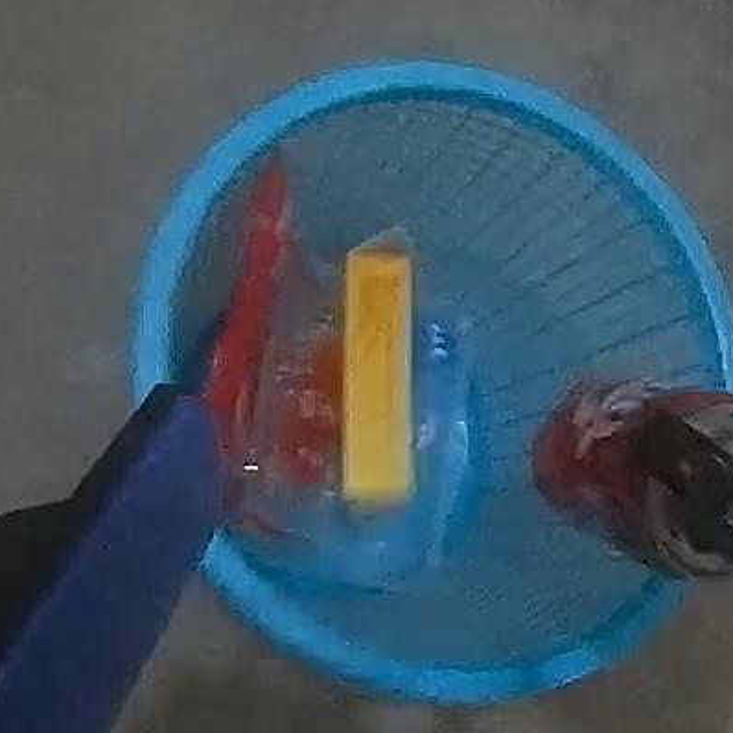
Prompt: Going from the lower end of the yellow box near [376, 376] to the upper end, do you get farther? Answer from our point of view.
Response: yes

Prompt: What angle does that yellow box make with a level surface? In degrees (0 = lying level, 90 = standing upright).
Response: 2°

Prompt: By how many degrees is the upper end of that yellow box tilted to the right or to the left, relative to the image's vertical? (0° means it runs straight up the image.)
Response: 0°

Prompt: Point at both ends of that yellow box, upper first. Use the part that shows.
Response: [378, 241] and [377, 511]

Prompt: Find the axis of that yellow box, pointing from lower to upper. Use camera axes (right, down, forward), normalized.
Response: x=0.02, y=-0.98, z=0.22

